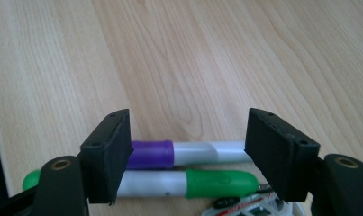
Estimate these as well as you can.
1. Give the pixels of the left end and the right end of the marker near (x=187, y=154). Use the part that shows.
(x=127, y=155) and (x=250, y=151)
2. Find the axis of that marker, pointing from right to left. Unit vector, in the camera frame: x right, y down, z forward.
[-0.97, -0.01, -0.22]
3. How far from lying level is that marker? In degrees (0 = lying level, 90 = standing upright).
1 degree.
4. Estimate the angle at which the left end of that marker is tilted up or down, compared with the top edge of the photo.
Down by 2 degrees.
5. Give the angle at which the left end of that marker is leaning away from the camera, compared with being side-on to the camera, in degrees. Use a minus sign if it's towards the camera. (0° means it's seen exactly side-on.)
-16
